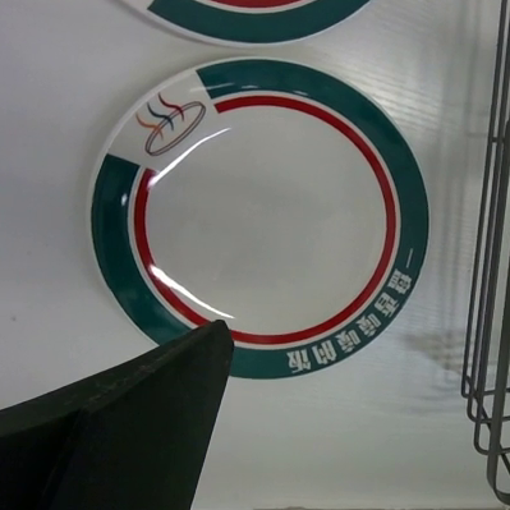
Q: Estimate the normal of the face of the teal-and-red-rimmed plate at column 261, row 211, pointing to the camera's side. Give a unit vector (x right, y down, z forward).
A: [0.00, 0.31, -0.95]
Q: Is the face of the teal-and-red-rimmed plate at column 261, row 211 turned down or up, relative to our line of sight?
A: down
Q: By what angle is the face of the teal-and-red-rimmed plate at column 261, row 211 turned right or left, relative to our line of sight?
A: 0 deg
